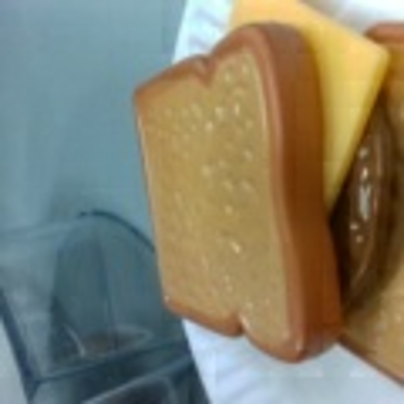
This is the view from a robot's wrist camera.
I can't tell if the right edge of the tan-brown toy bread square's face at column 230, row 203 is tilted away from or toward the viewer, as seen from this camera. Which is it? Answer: toward the viewer
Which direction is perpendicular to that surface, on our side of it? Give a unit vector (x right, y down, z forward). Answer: x=-0.86, y=0.13, z=-0.50
